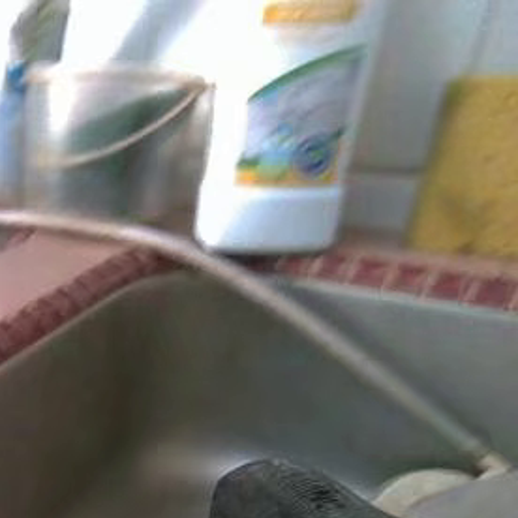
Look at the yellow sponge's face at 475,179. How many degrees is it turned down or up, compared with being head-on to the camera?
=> Down by 6 deg.
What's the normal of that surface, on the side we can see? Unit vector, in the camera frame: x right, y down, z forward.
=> (-0.27, 0.18, -0.95)
